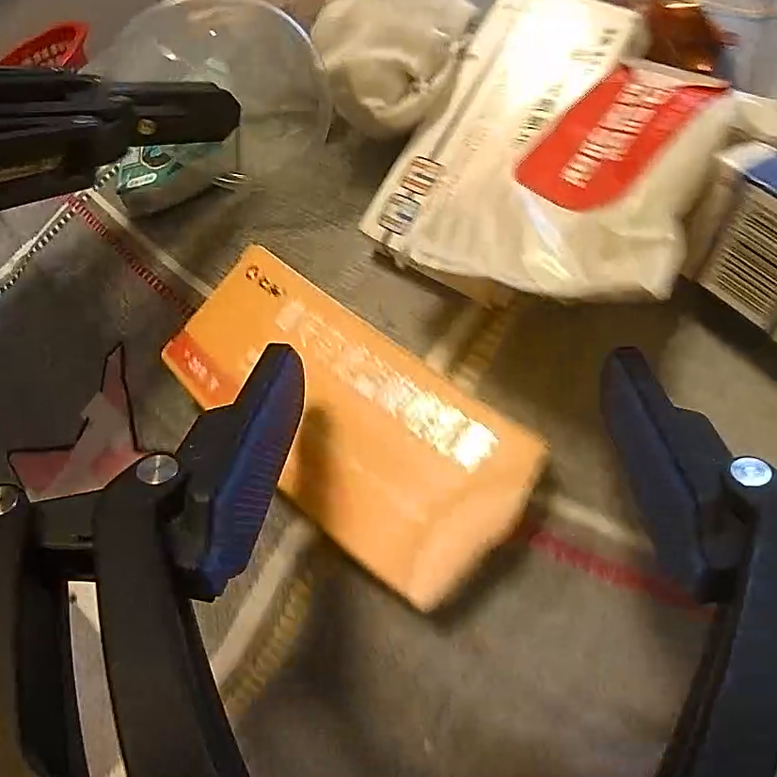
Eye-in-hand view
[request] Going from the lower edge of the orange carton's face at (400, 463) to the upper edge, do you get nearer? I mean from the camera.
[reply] nope
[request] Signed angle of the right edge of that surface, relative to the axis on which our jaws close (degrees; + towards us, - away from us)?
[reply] 13
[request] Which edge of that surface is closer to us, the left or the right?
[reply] the right edge
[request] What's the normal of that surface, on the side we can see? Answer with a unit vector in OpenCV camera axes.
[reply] [-0.31, -0.31, -0.90]
